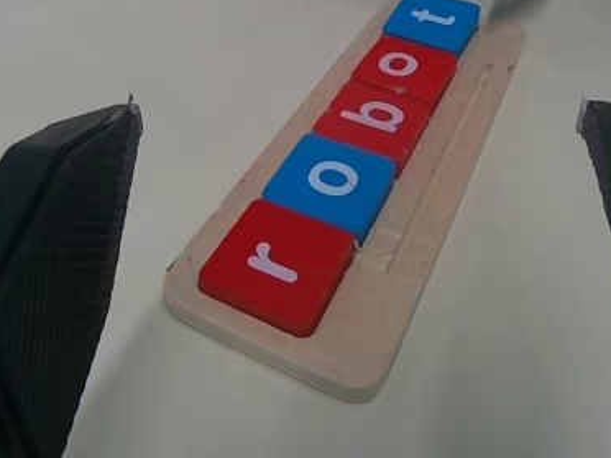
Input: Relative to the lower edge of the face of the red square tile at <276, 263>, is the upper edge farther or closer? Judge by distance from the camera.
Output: Farther
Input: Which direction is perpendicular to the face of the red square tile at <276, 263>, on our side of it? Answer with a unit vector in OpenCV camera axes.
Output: x=-0.03, y=-0.62, z=-0.79
